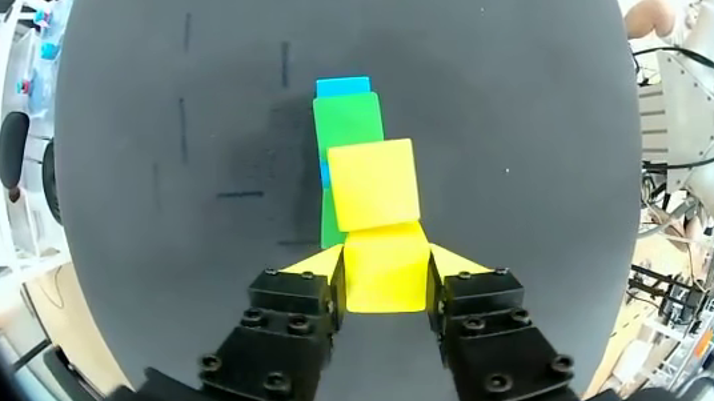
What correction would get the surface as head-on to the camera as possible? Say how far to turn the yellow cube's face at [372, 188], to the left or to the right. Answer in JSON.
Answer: {"turn": "left", "degrees": 6}
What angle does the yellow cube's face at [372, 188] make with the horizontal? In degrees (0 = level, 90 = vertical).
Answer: 1°
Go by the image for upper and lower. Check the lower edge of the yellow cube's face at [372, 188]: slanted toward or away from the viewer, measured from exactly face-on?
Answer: Away
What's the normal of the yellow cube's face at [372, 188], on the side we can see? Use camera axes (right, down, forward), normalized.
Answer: (0.05, 0.22, -0.98)
